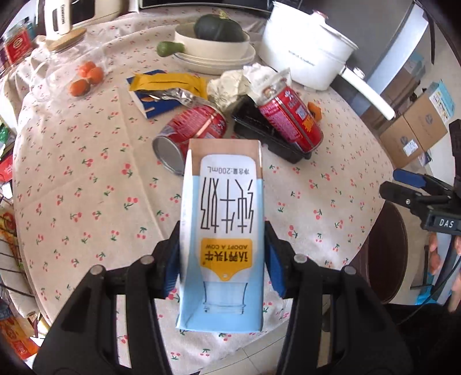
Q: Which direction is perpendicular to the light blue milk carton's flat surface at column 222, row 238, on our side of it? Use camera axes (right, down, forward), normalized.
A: [0.08, -0.31, -0.95]
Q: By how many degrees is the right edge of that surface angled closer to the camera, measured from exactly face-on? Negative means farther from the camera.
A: -2
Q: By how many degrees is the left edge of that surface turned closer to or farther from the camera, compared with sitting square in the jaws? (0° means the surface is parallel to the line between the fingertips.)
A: 1 degree closer
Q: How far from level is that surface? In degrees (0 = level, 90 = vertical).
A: 10 degrees
